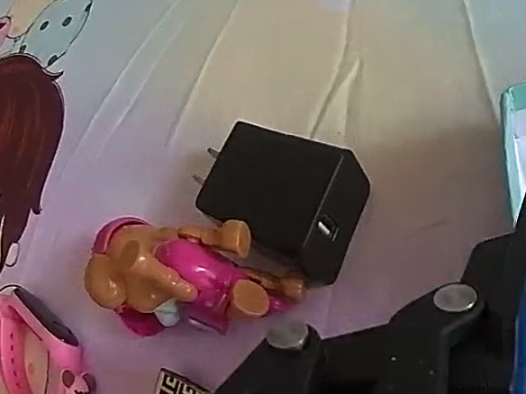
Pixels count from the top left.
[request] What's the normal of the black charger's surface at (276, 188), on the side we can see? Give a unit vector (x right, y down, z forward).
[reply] [-0.44, -0.46, -0.77]
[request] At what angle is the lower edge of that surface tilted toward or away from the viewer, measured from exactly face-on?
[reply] Toward by 31°.
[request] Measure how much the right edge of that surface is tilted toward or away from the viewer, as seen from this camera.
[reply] Toward by 28°.
